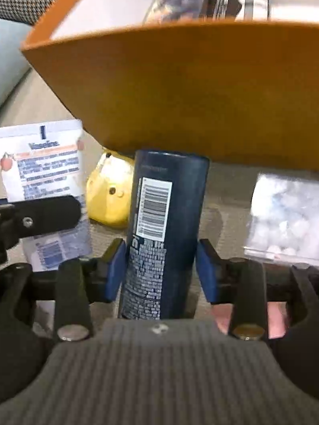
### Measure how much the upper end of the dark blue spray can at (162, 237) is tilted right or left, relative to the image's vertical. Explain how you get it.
Ends: upper (172, 152); lower (153, 322)
Result: Right by 6°.

